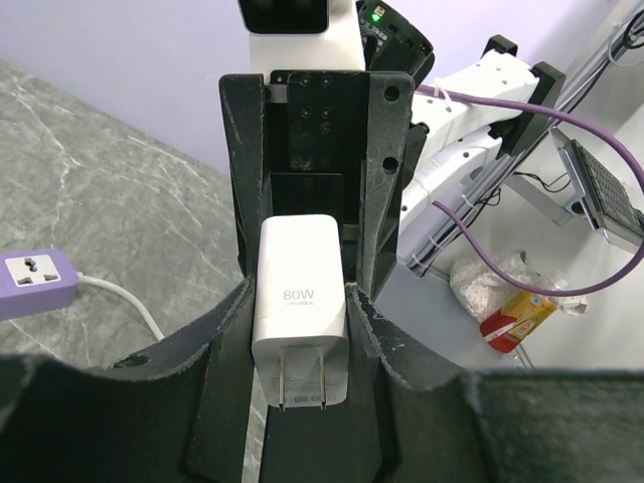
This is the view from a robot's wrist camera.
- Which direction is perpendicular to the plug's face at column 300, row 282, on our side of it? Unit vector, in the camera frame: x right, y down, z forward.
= x=0.00, y=-0.70, z=-0.71
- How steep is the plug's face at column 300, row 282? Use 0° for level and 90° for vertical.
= 33°
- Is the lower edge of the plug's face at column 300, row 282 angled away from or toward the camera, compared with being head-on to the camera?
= toward
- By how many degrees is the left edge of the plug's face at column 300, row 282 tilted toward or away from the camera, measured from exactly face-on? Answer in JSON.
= {"direction": "away", "degrees": 3}
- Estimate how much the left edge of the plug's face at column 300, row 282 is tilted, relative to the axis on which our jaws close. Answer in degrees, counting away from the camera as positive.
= 0
